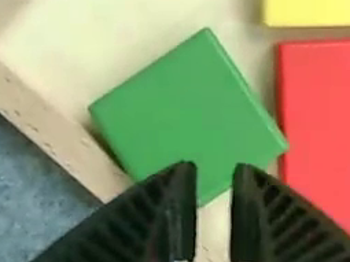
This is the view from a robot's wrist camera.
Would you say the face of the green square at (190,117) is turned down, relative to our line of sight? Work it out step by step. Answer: Normal (right, down, forward): (-0.04, 0.18, -0.98)
Result: Yes
